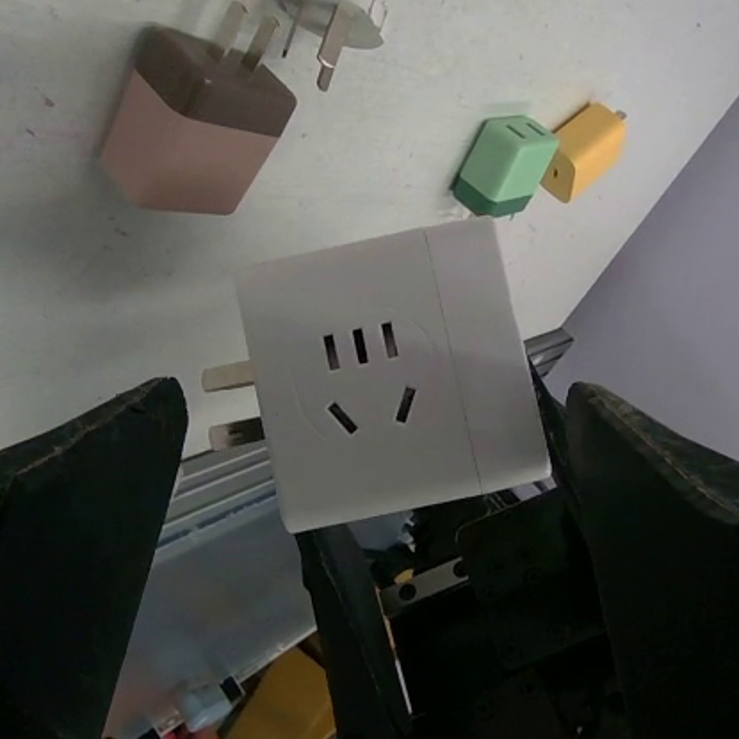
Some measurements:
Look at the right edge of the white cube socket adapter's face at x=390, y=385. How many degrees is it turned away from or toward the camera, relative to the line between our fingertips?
1 degree toward.

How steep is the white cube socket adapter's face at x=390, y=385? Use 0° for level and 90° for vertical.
71 degrees.

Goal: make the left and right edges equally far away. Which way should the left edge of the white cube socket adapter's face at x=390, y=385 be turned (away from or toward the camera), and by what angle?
Turn it 2 degrees toward the camera.

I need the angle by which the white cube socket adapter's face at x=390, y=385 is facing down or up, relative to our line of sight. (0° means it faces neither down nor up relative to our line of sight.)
2 degrees down.

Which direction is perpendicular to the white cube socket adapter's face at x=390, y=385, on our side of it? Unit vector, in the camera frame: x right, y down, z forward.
x=-0.06, y=0.01, z=-1.00

